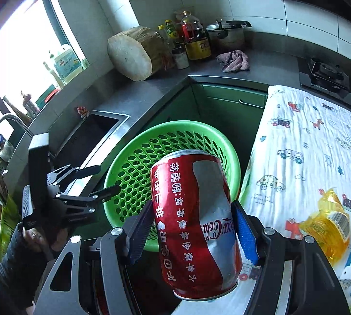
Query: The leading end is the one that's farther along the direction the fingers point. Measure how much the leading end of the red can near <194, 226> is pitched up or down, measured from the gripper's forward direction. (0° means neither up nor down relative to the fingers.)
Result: up by 52 degrees
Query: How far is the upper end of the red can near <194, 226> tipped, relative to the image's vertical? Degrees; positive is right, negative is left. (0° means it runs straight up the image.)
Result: -11
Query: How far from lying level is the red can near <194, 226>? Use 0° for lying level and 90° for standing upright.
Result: 14 degrees
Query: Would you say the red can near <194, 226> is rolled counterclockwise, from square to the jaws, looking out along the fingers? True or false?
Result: true
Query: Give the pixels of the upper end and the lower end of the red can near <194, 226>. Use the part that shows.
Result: <181, 150> and <208, 299>
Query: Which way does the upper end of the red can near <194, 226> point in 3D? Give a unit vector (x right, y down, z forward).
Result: x=-0.13, y=-0.89, z=0.44
